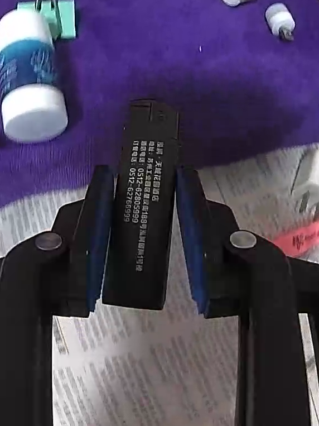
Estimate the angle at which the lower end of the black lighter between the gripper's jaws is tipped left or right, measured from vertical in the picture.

8° left

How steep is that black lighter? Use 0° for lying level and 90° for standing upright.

7°

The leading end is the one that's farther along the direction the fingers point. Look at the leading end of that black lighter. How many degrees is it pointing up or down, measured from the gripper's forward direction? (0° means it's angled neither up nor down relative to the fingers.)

44° up

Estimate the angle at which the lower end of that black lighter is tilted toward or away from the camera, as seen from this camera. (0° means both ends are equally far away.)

12° toward

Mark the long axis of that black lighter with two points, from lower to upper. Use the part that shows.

x=130, y=308 and x=158, y=101

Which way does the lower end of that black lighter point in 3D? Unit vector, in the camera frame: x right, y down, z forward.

(-0.11, 0.98, -0.17)

